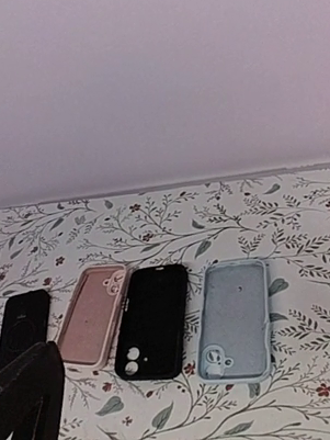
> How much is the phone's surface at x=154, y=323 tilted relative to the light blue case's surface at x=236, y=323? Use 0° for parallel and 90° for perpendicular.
1 degree
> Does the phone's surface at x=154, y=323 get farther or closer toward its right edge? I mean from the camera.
closer
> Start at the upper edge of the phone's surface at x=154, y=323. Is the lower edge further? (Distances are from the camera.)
no
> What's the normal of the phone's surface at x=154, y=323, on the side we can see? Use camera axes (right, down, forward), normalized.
[-0.35, -0.66, -0.66]
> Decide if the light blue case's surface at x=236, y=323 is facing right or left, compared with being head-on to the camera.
left
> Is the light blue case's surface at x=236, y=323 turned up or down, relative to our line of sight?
up
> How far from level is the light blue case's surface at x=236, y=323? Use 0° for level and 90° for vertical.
1 degree
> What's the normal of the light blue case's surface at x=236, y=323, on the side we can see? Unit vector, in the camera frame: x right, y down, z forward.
[-0.34, -0.68, -0.65]
